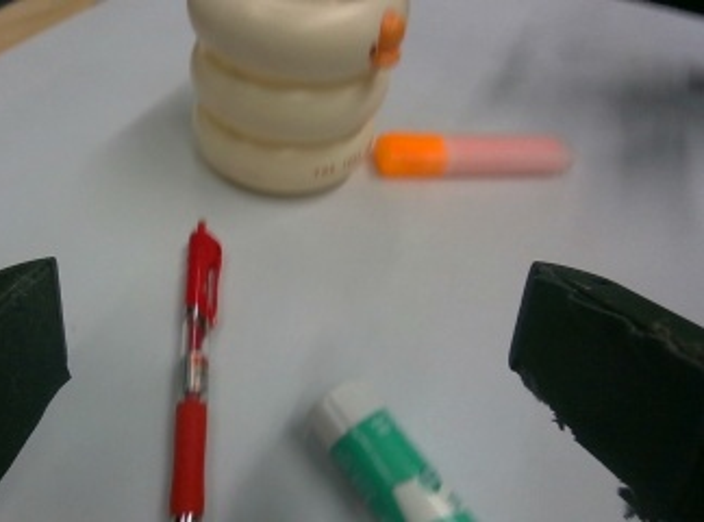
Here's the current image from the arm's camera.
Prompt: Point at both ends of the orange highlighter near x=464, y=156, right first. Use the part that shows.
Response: x=570, y=155 and x=372, y=156

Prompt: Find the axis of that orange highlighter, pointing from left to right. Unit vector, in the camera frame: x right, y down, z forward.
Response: x=0.94, y=-0.03, z=0.33

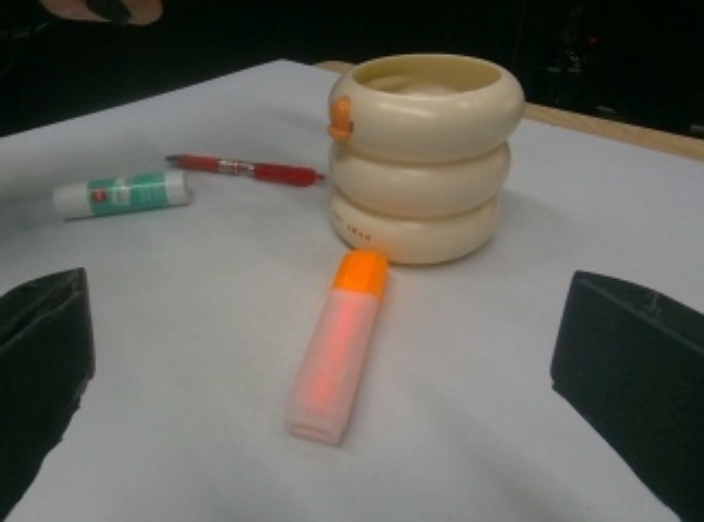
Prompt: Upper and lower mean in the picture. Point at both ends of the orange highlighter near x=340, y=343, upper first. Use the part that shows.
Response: x=367, y=250 and x=311, y=441

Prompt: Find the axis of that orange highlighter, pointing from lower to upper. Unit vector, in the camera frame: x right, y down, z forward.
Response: x=0.20, y=-0.62, z=0.76

